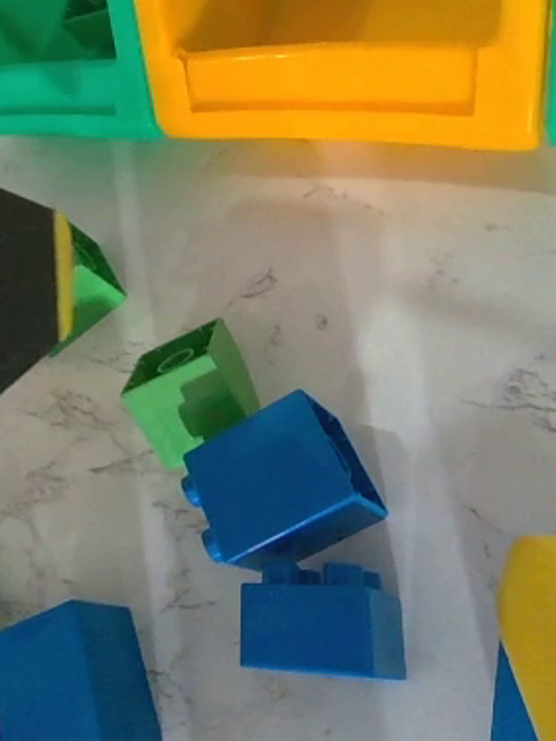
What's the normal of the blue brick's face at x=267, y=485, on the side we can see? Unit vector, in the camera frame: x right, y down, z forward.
x=-0.36, y=-0.29, z=-0.89
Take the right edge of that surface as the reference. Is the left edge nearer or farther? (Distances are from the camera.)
farther
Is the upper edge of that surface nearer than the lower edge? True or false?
false
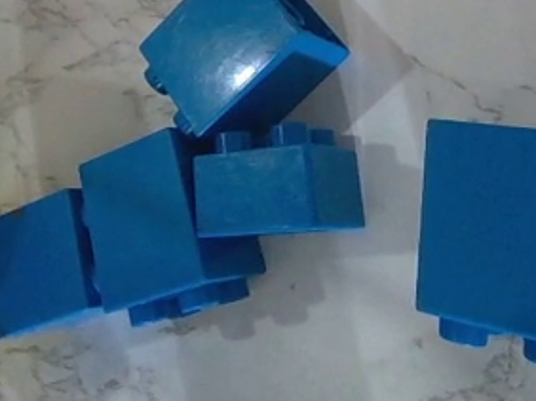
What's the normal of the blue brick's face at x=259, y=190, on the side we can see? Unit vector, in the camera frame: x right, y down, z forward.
x=-0.44, y=0.00, z=-0.90
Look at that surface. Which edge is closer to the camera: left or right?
the right edge
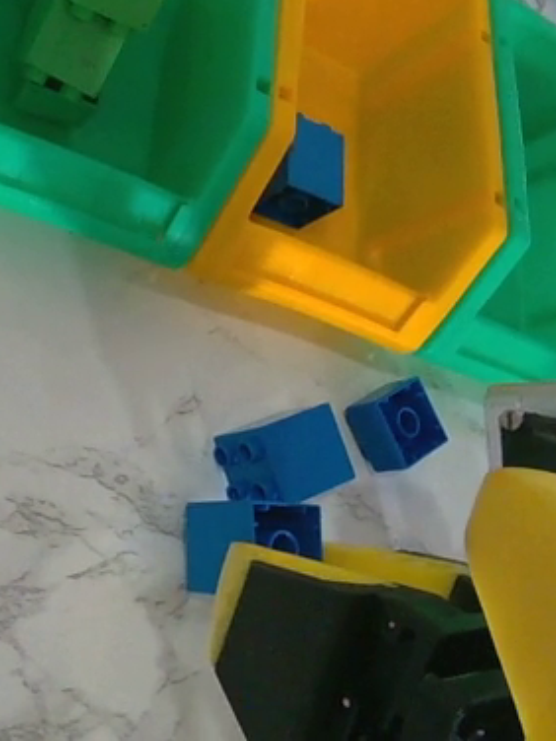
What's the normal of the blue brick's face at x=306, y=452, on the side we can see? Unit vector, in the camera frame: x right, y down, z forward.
x=0.62, y=-0.20, z=-0.76
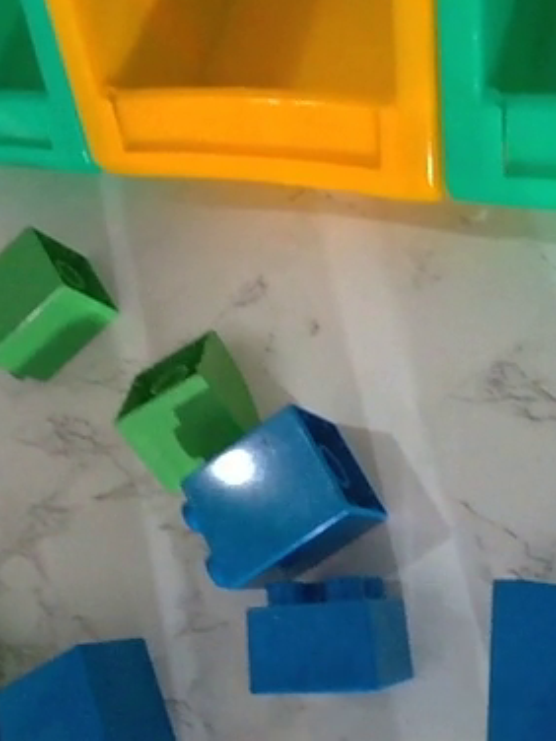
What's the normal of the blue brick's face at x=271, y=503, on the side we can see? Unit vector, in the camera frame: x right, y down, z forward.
x=-0.42, y=-0.22, z=-0.88
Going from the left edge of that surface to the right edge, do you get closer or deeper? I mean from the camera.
closer
